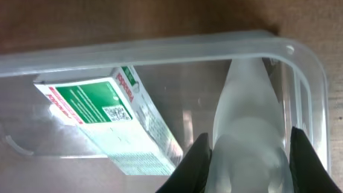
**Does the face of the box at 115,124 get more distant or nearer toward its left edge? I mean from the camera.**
more distant

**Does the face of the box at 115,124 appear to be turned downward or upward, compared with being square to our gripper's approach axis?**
down

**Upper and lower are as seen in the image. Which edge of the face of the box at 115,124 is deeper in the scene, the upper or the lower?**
lower

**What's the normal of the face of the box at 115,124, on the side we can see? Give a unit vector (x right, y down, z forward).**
[-0.16, 0.73, -0.67]

